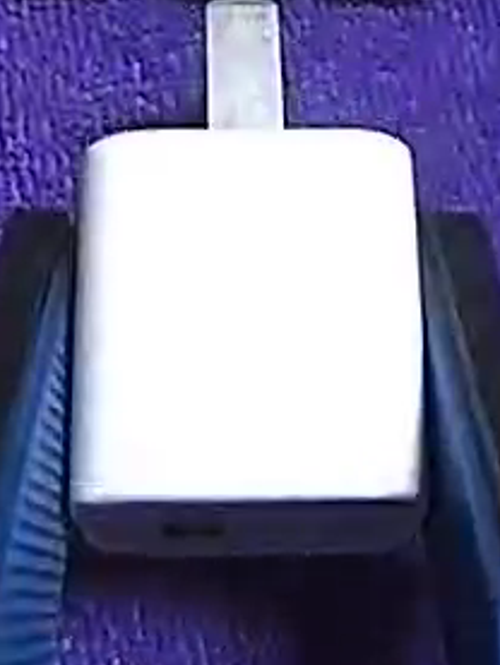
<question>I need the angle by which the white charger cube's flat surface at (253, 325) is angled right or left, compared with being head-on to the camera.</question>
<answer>5° right.</answer>
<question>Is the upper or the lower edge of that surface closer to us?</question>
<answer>Lower.</answer>
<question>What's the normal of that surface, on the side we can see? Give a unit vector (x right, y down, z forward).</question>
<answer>(0.09, -0.22, -0.97)</answer>
